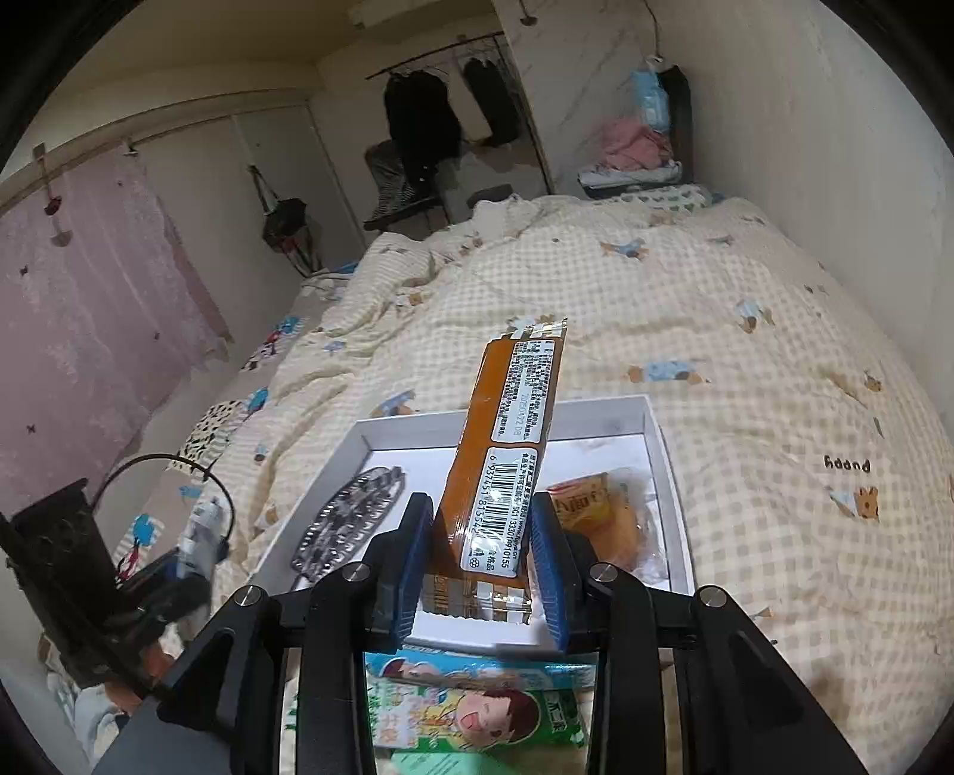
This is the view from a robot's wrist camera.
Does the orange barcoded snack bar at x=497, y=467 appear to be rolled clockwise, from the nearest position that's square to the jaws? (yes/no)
yes

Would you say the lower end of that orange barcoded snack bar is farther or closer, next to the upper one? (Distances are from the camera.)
closer

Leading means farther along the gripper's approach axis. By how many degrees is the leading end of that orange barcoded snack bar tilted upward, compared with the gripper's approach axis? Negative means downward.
46

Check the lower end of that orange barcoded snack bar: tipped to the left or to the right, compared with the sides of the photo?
left

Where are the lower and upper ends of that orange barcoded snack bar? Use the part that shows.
x=457, y=618 and x=534, y=313

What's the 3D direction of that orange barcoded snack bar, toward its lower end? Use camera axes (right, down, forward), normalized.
[-0.25, 0.82, -0.52]

